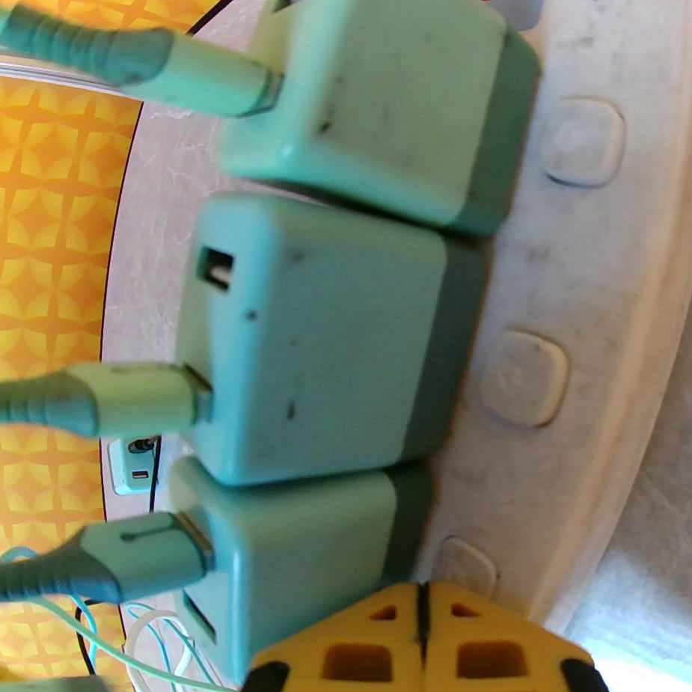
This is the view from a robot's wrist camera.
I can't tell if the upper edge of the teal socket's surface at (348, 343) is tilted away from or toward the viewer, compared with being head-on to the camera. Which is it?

Toward

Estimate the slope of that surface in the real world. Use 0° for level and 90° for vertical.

86°

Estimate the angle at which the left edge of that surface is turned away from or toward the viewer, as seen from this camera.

35° toward

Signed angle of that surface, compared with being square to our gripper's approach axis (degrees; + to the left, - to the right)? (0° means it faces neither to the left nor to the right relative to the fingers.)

-40

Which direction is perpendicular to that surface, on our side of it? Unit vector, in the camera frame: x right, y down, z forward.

x=0.54, y=0.28, z=-0.79

